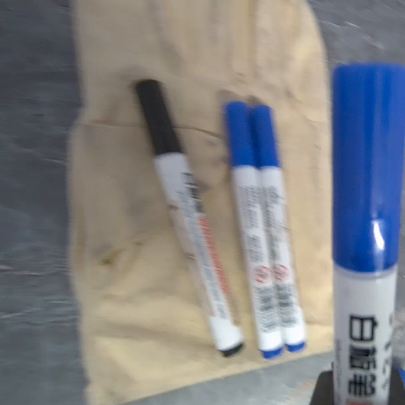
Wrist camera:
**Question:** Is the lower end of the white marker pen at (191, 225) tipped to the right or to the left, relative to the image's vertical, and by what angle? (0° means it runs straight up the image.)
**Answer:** 18 degrees right.

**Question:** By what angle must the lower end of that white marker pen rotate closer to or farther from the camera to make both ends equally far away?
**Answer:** Turn it 2 degrees farther from the camera.

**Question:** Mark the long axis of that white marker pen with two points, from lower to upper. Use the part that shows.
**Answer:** (232, 354) and (145, 79)

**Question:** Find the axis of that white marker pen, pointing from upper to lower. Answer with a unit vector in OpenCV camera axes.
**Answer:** (0.27, 0.96, -0.08)

